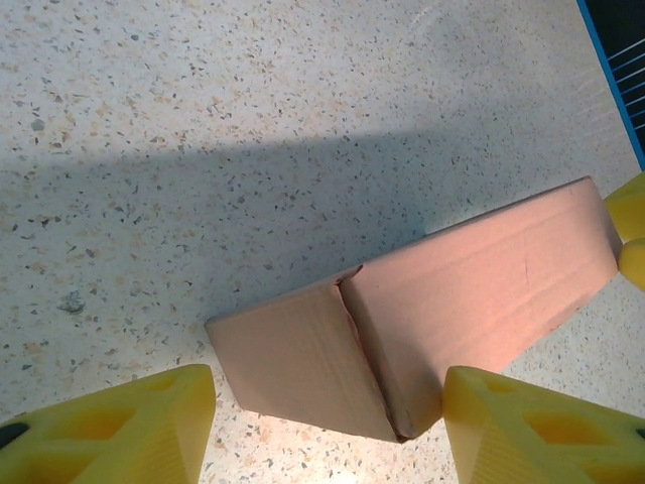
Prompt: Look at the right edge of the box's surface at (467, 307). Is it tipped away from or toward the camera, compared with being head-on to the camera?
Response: Away.

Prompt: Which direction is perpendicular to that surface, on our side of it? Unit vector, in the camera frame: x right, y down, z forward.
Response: [0.53, -0.20, -0.83]

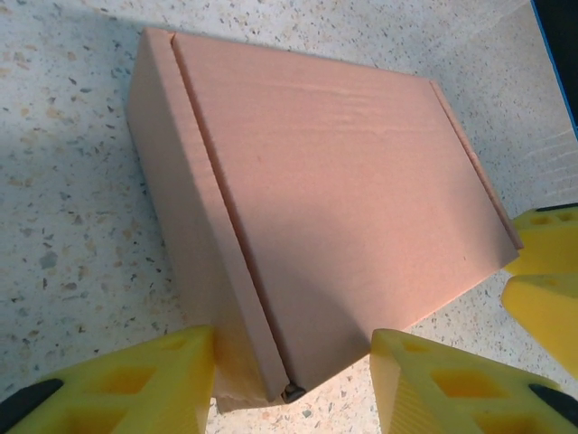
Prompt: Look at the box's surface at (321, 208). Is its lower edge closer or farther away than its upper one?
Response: Closer.

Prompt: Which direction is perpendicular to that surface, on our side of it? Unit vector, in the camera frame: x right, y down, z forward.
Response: [0.53, -0.37, -0.76]

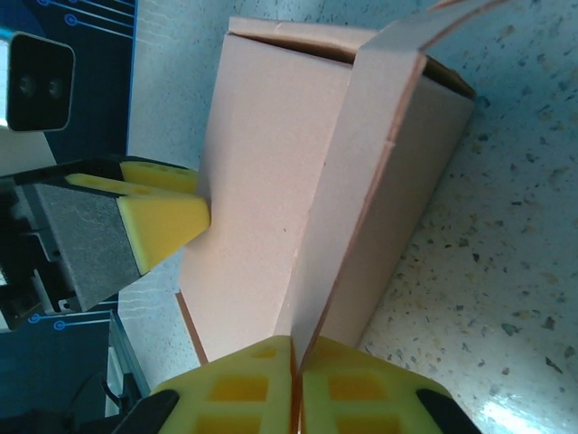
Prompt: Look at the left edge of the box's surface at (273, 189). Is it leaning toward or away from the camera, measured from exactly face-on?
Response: Away.

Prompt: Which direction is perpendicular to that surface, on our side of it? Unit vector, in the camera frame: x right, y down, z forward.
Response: [-0.84, 0.00, -0.55]

